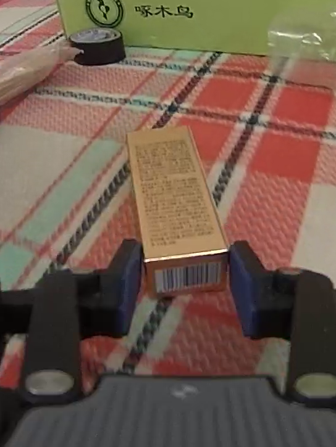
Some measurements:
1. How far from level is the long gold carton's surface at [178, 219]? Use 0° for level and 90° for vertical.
3 deg
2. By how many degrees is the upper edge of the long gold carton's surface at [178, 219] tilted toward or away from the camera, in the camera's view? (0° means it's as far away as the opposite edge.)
away by 47 deg
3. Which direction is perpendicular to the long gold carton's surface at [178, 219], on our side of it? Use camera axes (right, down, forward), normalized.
[-0.09, -0.72, -0.69]
